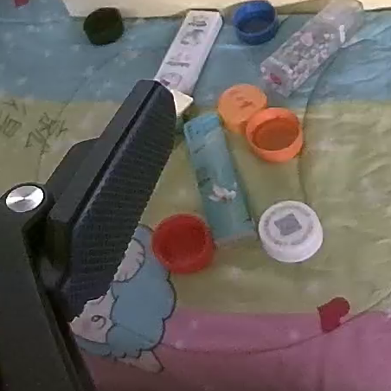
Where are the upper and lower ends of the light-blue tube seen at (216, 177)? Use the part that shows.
(198, 112) and (236, 241)
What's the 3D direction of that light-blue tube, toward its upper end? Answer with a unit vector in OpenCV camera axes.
x=-0.19, y=-0.83, z=0.52
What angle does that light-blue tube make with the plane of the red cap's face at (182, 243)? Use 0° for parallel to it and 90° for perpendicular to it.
2°
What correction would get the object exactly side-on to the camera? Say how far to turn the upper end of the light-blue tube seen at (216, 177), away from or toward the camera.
turn it 33° toward the camera
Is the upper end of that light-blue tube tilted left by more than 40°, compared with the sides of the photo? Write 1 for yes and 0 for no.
0
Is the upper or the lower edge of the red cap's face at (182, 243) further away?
upper
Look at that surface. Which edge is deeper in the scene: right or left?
left
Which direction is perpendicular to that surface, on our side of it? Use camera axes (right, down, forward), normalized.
x=-0.31, y=-0.42, z=-0.85
